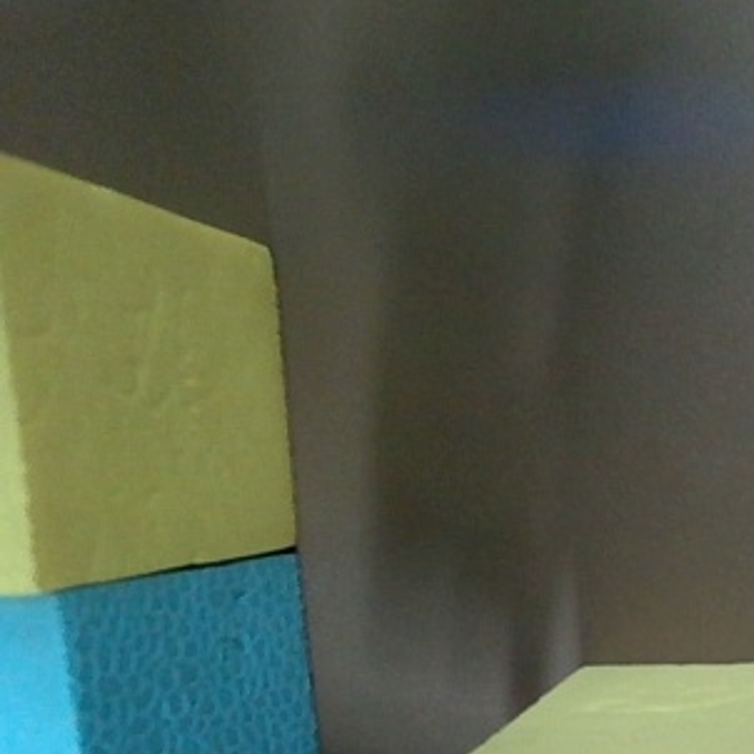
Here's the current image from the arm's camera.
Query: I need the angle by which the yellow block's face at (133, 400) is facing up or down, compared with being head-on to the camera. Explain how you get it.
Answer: Normal (right, down, forward): [0.89, -0.06, -0.45]
Result: 6° up
